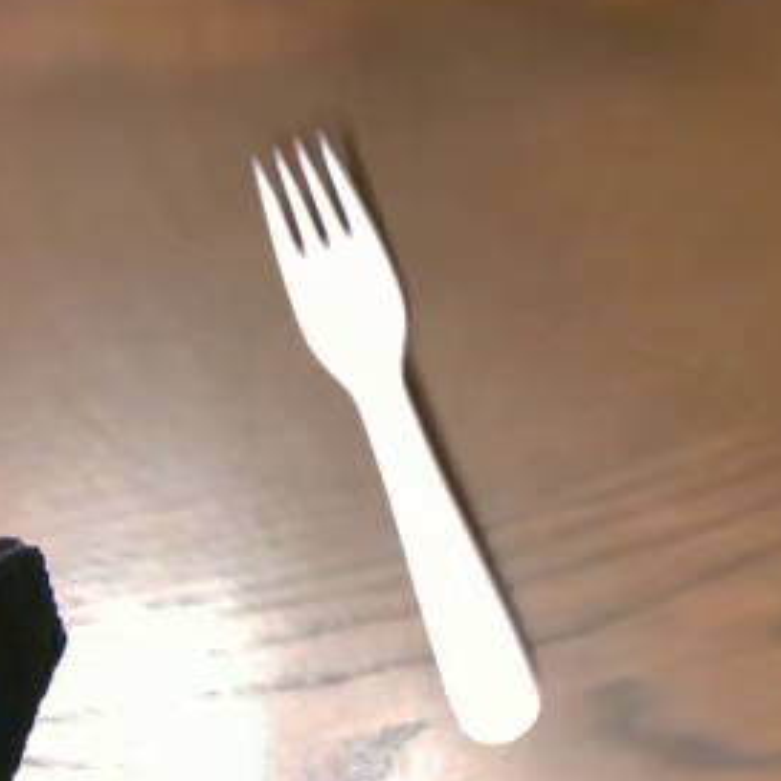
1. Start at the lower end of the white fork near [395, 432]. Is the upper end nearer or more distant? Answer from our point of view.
nearer
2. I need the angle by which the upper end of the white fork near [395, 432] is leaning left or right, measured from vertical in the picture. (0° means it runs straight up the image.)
20° left
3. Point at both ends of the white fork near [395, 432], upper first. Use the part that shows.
[289, 144] and [511, 740]
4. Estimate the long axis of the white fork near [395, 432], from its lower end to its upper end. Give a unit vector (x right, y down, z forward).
[-0.34, -0.91, -0.23]
